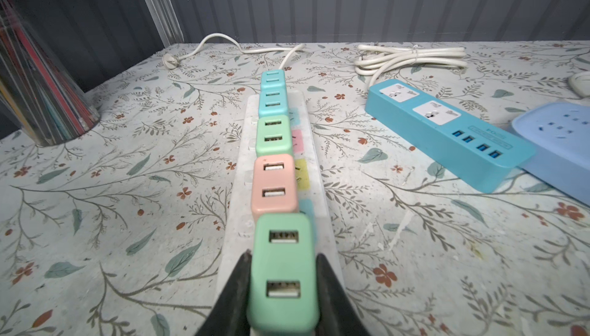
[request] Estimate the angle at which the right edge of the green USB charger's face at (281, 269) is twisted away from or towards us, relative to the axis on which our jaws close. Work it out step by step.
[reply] Normal (right, down, forward): x=-0.01, y=-0.62, z=-0.79
Line between the fingertips: x=1.00, y=-0.01, z=0.06
Result: 3° towards us.
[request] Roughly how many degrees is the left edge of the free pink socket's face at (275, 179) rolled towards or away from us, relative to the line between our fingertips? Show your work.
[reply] Normal (right, down, forward): x=-0.05, y=-0.65, z=-0.75
Line between the fingertips: x=1.00, y=-0.01, z=0.06
Result: 6° away from us.
